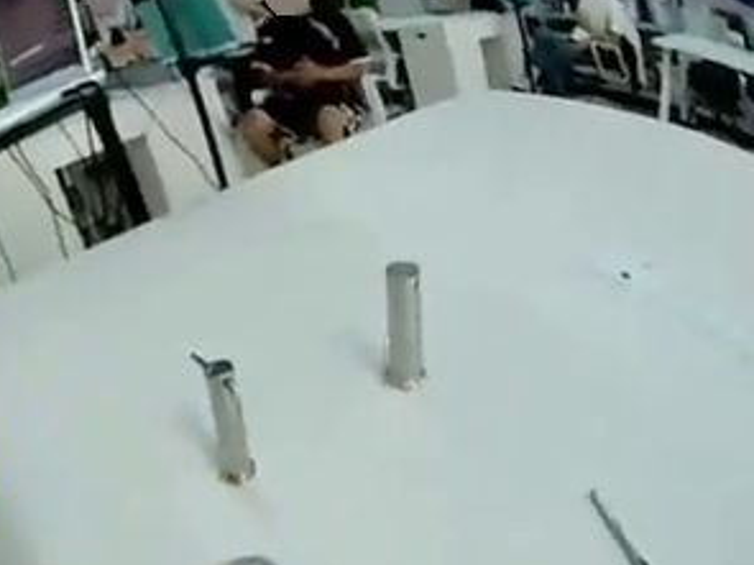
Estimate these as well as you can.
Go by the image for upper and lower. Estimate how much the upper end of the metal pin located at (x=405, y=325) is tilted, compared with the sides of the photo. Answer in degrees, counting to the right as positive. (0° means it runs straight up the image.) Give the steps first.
Ends: upper (x=401, y=261); lower (x=405, y=389)
Result: -2
